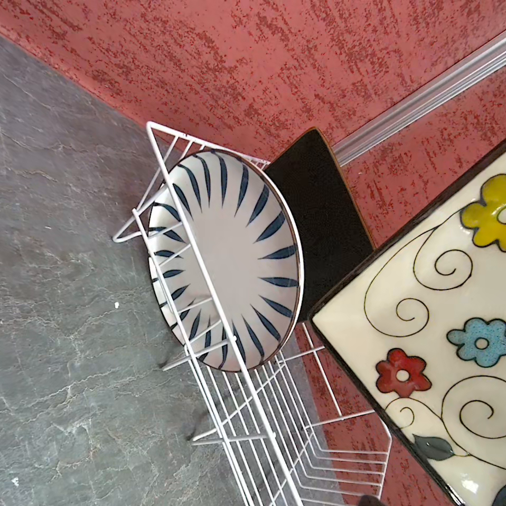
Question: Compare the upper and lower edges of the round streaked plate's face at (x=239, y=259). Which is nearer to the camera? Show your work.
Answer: Normal (right, down, forward): (-0.64, 0.14, -0.75)
Result: Upper

